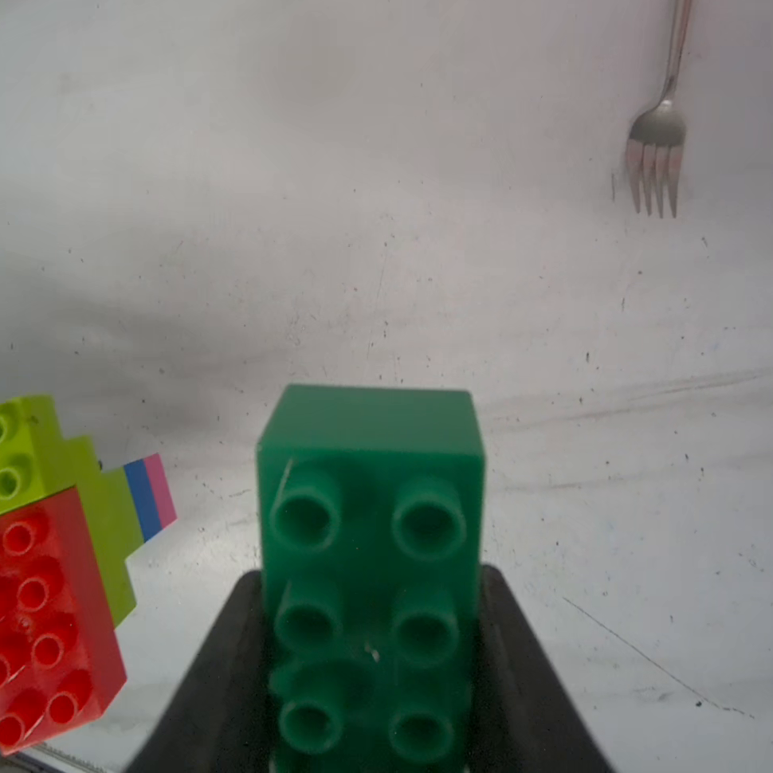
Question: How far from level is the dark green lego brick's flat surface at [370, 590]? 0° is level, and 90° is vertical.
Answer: 15 deg

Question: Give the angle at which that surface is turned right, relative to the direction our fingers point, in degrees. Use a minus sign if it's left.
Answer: -2

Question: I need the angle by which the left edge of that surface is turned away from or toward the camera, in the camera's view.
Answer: 2 deg away

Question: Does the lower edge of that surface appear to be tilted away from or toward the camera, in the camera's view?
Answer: away

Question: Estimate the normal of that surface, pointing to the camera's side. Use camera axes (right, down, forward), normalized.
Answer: [0.00, 0.31, -0.95]

